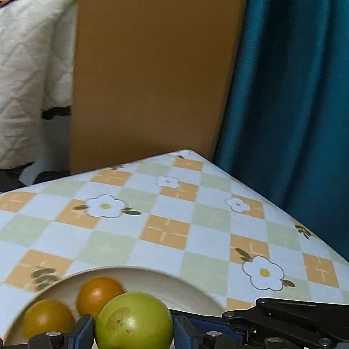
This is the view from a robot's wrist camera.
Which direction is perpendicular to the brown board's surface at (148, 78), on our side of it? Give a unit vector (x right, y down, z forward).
(0.16, 0.48, -0.86)

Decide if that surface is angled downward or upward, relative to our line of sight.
downward

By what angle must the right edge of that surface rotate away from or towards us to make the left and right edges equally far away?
turn it 5° towards us

